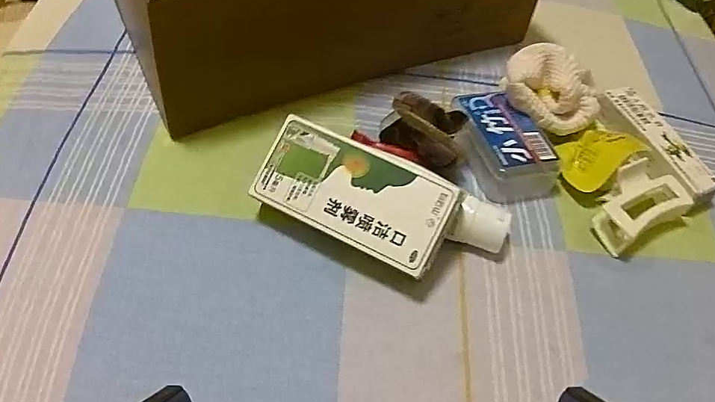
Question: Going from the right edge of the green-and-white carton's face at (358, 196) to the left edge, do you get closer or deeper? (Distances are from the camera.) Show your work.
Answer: Normal (right, down, forward): (-0.17, -0.21, -0.96)
Result: deeper

